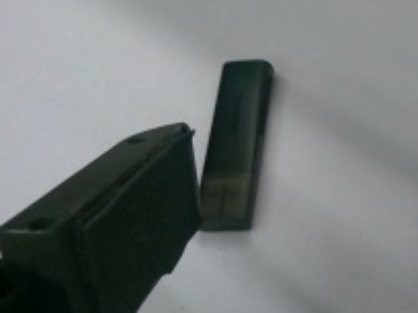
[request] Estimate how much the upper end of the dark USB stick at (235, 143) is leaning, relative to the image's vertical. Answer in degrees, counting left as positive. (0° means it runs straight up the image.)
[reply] -9
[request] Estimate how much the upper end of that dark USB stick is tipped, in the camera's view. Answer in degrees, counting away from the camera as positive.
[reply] 29
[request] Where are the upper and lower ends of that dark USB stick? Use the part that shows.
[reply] (250, 58) and (221, 231)
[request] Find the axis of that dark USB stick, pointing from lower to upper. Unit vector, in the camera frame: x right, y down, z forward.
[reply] (0.16, -0.88, 0.44)
